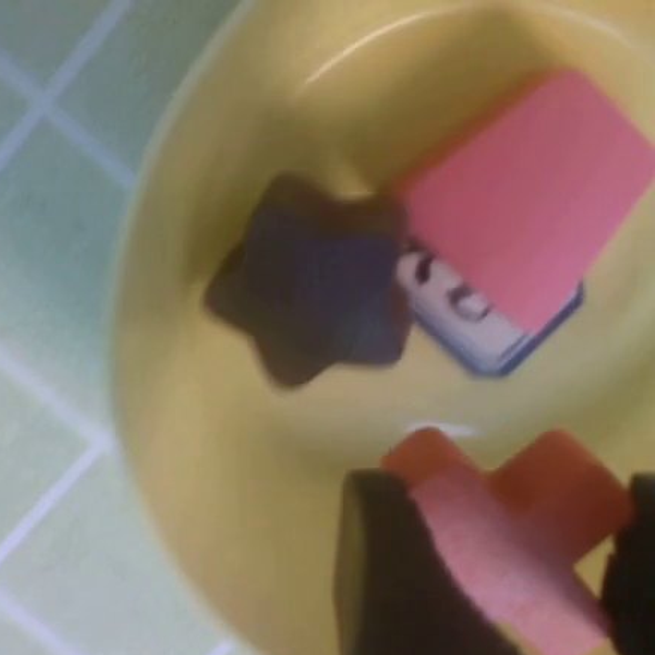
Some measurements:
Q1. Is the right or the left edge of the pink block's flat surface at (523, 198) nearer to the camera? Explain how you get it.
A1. Normal (right, down, forward): (0.15, 0.17, -0.97)
Result: the left edge

